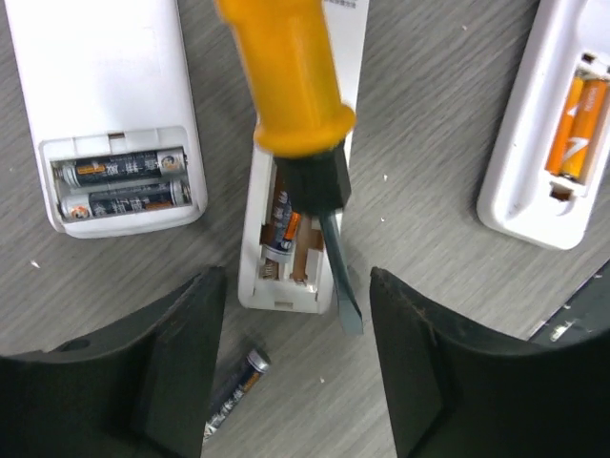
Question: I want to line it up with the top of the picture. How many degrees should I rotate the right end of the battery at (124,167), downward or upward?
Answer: Turn it down by 7 degrees.

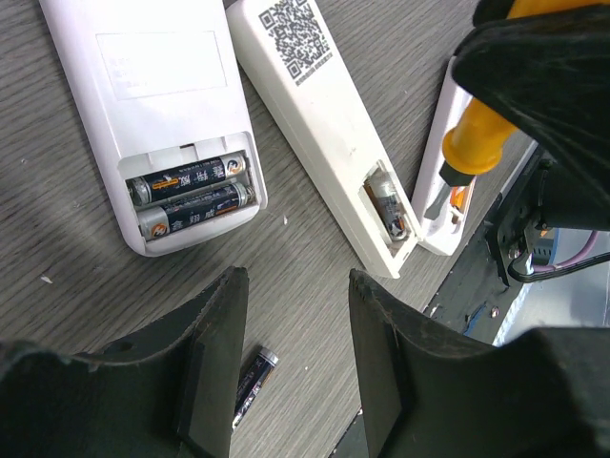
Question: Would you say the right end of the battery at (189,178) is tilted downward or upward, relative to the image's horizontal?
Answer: Up.

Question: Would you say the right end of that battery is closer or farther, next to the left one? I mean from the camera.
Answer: Farther.

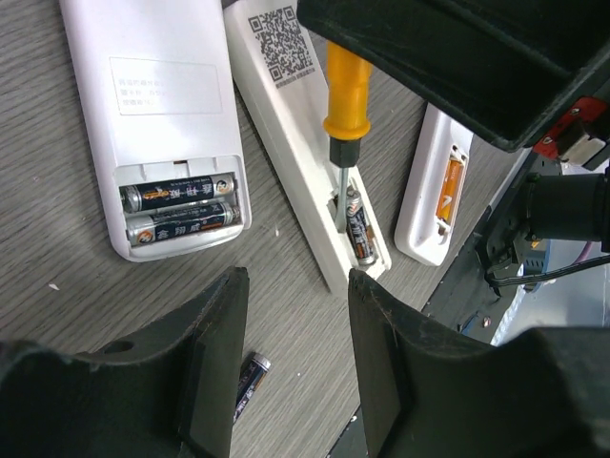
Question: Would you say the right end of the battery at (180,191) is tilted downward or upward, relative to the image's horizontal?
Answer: Up.

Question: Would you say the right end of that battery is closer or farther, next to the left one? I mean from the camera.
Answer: Farther.

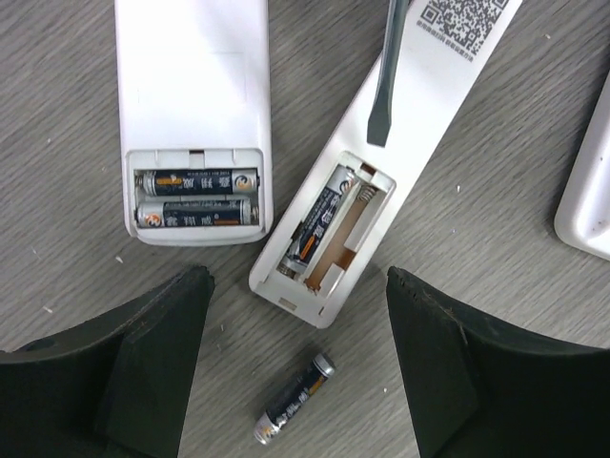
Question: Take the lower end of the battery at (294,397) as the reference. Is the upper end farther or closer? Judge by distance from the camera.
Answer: Closer.

